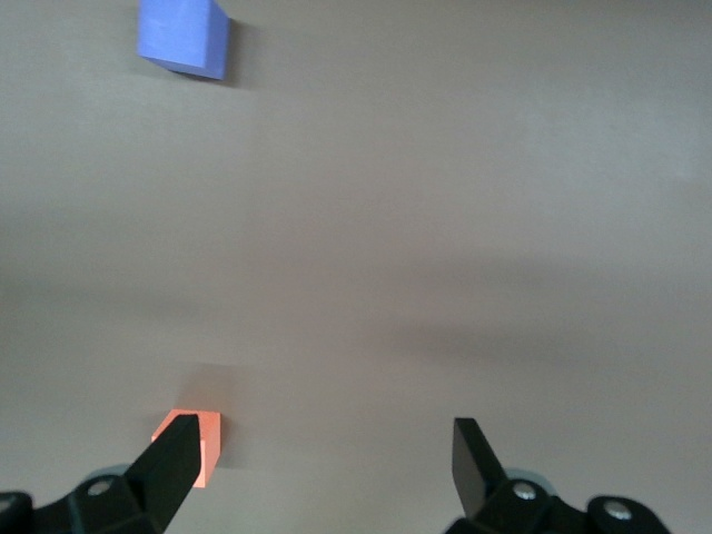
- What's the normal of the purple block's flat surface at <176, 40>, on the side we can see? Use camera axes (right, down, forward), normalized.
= [0.02, 0.23, -0.97]
